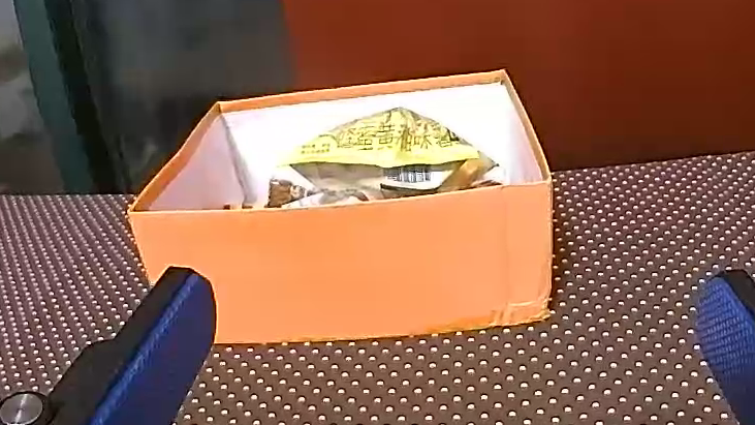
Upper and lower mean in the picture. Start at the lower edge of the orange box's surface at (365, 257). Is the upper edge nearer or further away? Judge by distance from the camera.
Nearer
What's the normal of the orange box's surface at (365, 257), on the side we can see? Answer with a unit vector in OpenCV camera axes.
(-0.06, 0.52, -0.85)
